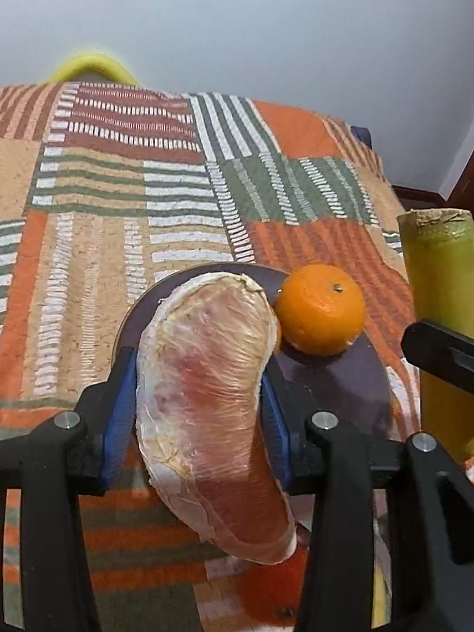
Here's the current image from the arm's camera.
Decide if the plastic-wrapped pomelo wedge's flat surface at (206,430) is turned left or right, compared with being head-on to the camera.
Left

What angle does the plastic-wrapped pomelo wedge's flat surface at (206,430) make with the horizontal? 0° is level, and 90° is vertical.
40 degrees

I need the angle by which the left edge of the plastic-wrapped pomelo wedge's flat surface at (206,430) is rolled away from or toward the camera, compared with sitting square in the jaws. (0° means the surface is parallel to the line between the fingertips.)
14 degrees away

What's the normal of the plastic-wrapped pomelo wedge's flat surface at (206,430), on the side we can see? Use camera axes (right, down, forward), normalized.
(-0.11, -0.05, -0.99)

